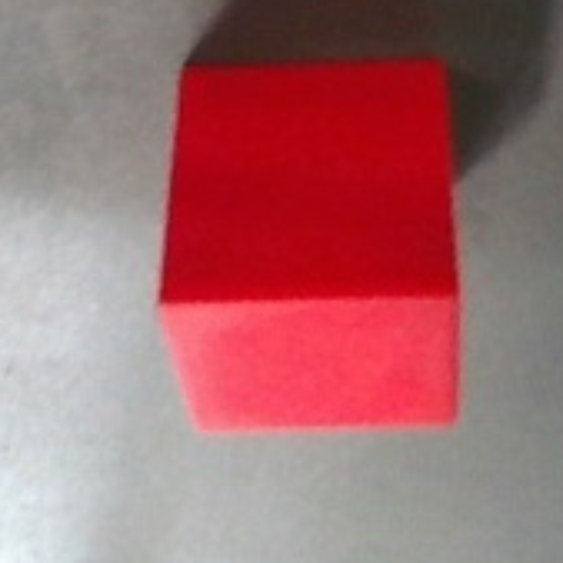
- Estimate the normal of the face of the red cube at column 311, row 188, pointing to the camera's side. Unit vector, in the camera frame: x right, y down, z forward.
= (-0.09, -0.50, -0.86)
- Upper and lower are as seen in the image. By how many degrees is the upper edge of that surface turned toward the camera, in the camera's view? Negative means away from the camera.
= -34
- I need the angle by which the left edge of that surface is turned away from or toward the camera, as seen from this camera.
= 5° away from the camera
